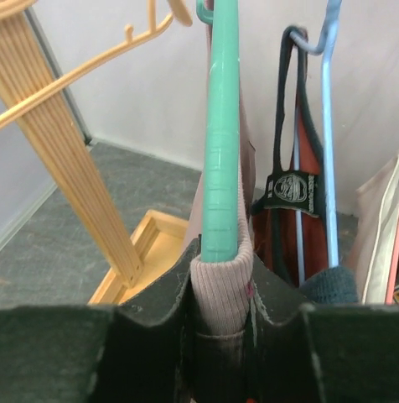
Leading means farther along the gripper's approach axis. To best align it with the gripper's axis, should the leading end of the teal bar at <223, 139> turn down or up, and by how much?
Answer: Turn it 21° down.
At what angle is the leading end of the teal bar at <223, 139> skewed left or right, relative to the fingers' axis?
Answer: 2° right.
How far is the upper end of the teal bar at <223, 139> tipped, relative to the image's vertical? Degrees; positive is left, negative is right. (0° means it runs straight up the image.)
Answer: -2
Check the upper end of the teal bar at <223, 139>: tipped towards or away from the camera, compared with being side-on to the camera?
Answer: Away.
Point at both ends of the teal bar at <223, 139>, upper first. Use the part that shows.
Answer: <227, 0> and <219, 262>
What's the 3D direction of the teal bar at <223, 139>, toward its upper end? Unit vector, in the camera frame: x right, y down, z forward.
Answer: (0.05, -0.94, 0.33)
